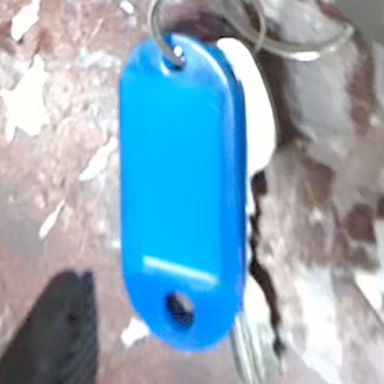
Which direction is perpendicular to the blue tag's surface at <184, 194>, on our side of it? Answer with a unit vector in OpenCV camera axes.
x=-0.41, y=0.38, z=-0.83
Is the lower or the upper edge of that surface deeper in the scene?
the lower edge
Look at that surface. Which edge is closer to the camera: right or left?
the right edge
